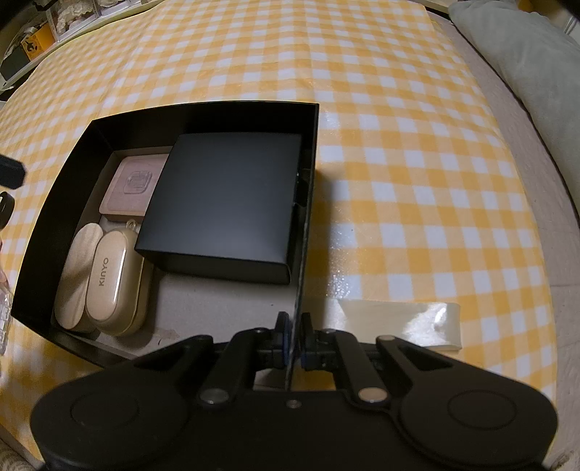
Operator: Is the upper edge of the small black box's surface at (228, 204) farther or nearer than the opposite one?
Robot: farther
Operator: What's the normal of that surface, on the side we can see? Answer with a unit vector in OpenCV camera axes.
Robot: [-0.03, -0.40, -0.92]
